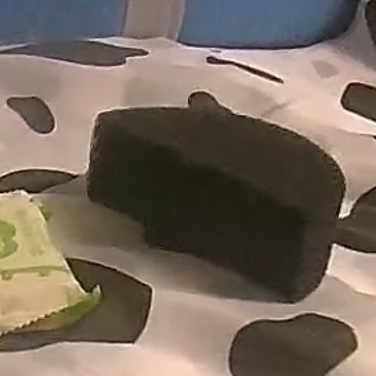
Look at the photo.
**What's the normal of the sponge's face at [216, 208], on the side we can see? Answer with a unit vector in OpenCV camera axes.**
x=-0.67, y=0.27, z=-0.69

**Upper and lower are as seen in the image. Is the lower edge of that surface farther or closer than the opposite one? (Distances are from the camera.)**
Farther

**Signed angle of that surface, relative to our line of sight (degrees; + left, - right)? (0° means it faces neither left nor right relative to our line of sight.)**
43

